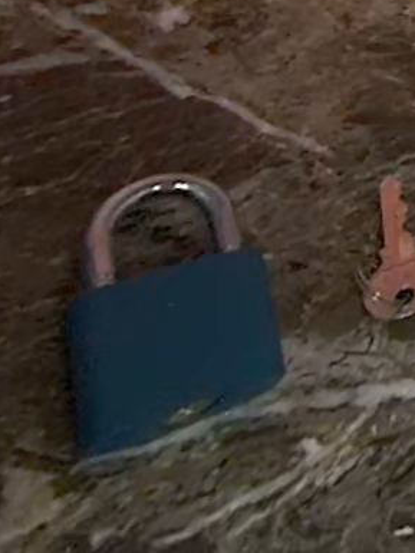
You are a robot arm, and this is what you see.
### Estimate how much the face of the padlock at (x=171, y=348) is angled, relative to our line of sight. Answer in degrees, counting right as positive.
17

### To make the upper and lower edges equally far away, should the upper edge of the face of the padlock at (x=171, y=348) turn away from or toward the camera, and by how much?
Turn it toward the camera by 22 deg

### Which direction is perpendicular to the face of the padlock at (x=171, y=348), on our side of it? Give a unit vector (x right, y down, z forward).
(0.28, -0.39, -0.88)

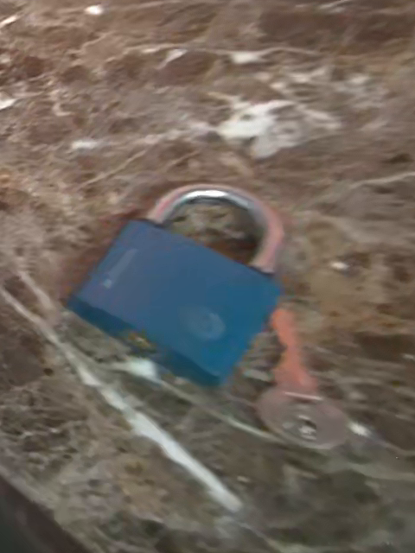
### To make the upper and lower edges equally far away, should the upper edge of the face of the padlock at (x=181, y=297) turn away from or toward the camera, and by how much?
Turn it toward the camera by 26 deg

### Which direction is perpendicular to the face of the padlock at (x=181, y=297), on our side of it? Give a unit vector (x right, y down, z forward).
(0.22, -0.45, -0.86)

